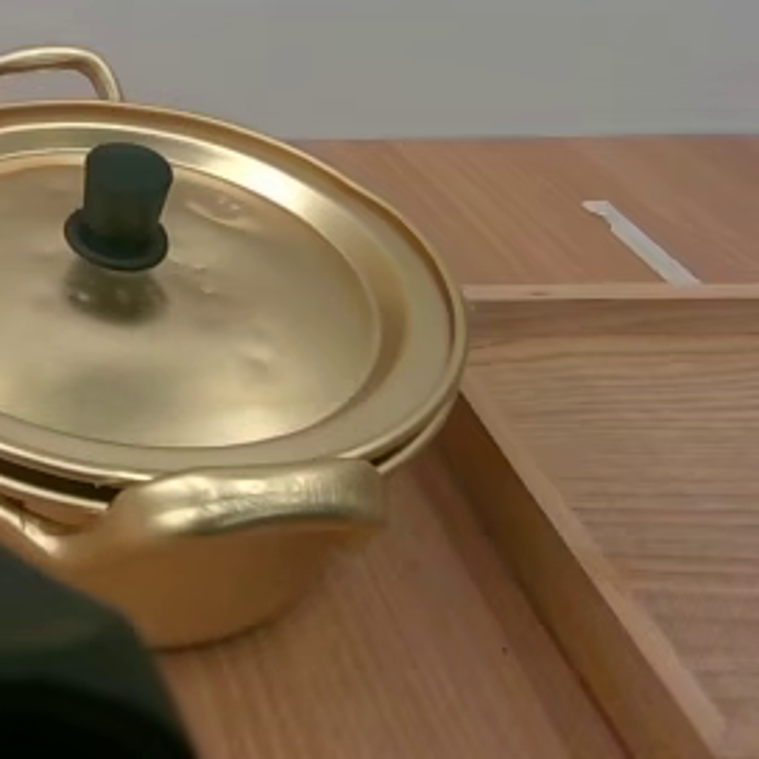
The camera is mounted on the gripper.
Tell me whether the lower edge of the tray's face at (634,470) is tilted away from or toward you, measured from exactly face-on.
toward
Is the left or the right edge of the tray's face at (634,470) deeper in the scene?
right
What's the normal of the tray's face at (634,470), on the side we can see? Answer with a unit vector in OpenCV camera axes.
(0.21, -0.77, -0.60)
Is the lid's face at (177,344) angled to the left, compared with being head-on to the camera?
nope
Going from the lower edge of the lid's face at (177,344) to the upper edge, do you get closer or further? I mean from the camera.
further
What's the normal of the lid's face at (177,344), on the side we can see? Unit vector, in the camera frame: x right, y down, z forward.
(0.22, -0.77, -0.60)
